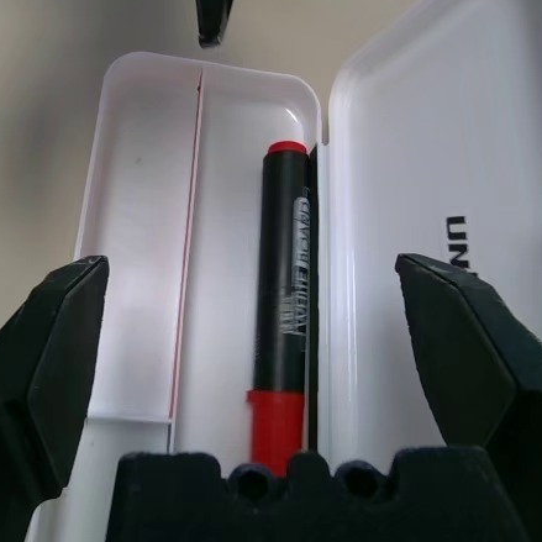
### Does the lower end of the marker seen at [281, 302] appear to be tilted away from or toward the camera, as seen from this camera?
Toward the camera.

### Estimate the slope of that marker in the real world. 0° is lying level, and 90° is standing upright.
2°.

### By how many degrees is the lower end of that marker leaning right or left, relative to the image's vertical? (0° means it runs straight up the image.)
Left by 2°.

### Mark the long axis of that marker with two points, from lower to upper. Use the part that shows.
[275, 474] and [286, 141]

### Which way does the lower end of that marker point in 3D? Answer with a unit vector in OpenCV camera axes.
x=-0.04, y=0.97, z=-0.25

